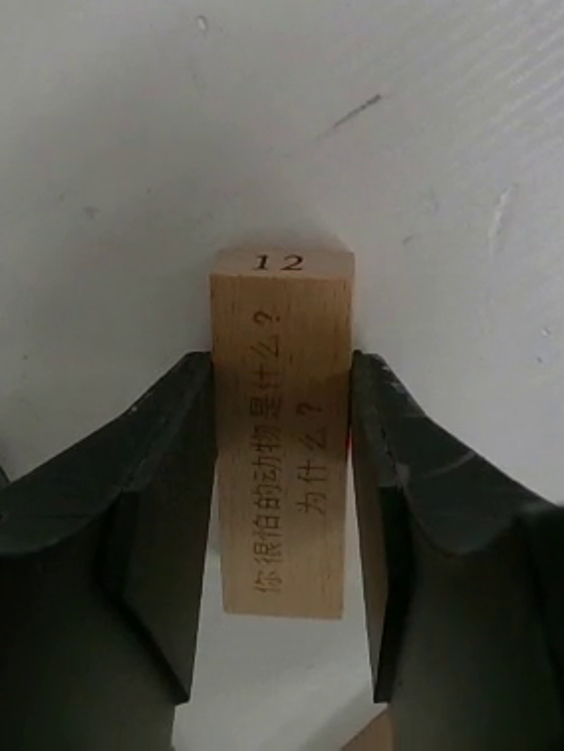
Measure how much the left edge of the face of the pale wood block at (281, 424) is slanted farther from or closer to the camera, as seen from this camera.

4° farther from the camera

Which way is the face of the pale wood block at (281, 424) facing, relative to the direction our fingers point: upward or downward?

Upward

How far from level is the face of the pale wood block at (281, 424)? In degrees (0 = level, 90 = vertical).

2°

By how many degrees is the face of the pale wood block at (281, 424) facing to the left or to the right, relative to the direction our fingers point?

1° to the left

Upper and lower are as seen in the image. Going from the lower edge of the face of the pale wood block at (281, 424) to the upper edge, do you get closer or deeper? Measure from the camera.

Closer

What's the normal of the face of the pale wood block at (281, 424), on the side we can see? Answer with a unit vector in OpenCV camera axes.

x=-0.05, y=0.46, z=-0.89

